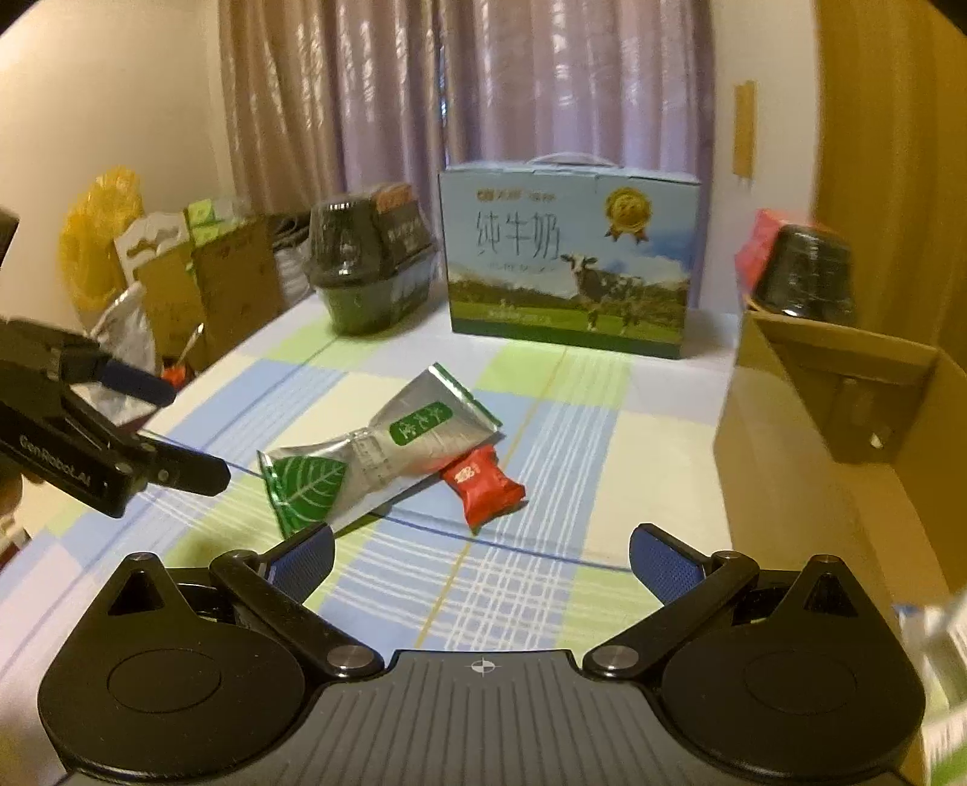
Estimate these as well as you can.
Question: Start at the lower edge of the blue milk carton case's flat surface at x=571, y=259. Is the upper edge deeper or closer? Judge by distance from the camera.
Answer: Closer

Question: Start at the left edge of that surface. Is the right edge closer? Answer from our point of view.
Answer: Yes

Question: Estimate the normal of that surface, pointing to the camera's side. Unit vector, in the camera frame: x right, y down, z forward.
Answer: [-0.31, 0.53, -0.78]

